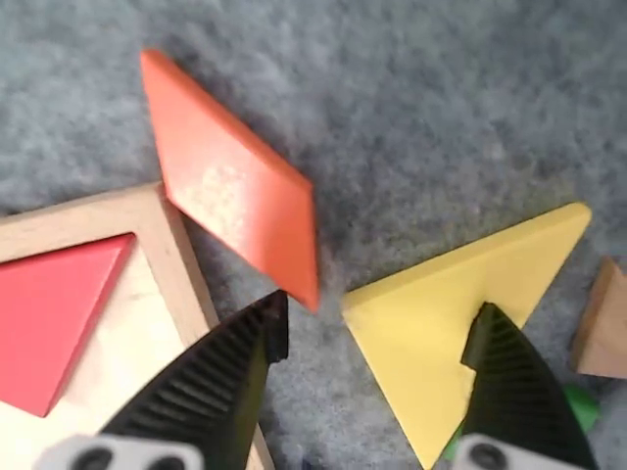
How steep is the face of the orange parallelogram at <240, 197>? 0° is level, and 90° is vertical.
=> 6 degrees
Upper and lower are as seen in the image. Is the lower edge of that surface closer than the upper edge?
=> No
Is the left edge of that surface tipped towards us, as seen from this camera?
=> No
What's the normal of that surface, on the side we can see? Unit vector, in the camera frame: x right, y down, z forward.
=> x=-0.09, y=0.44, z=-0.89
